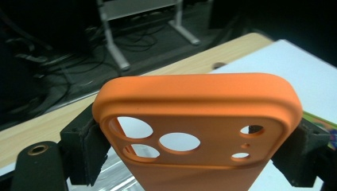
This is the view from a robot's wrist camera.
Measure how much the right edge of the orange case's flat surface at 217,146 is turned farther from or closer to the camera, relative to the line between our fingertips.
6 degrees closer

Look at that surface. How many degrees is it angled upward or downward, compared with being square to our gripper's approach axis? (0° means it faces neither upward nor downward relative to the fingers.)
26 degrees down

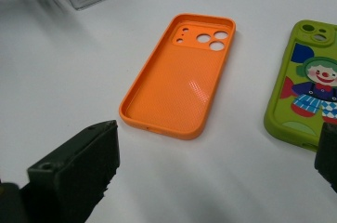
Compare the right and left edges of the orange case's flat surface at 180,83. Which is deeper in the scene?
left

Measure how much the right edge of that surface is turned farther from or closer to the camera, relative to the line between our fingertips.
5 degrees closer

